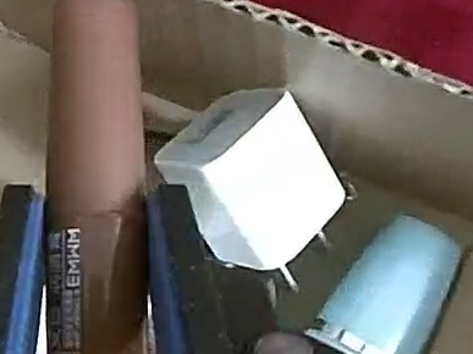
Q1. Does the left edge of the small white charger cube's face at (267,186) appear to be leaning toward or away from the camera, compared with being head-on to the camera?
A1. toward

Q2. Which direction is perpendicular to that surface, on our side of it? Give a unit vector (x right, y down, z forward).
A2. x=0.42, y=0.05, z=-0.91

